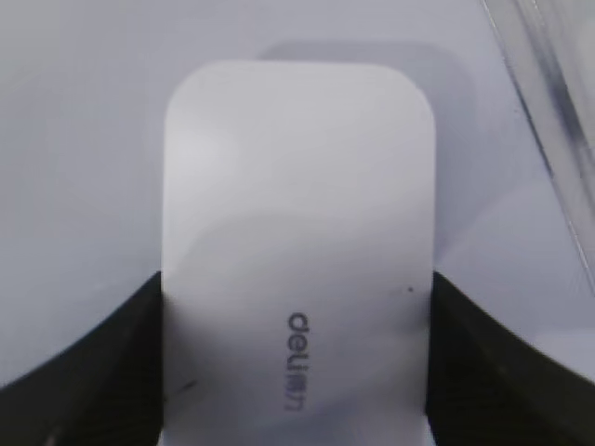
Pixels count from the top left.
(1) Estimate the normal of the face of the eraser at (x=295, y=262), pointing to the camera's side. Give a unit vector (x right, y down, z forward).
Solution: [0.03, 0.05, -1.00]
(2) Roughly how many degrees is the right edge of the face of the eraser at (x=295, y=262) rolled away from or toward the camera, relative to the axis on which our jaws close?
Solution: 0°
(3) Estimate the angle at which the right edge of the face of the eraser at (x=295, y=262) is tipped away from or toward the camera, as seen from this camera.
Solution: 1° away from the camera
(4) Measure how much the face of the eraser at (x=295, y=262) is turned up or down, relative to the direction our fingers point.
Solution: 24° up
